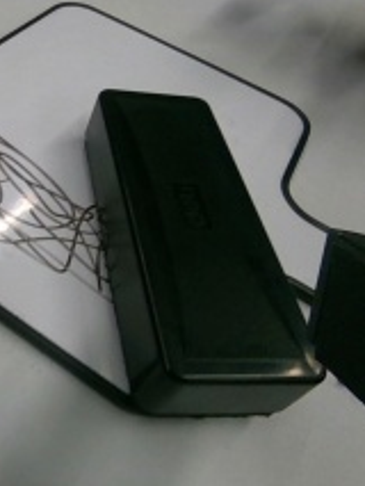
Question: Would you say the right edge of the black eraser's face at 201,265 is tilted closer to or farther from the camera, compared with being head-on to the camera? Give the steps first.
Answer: Normal (right, down, forward): x=0.37, y=-0.59, z=-0.72
Result: Farther from the camera

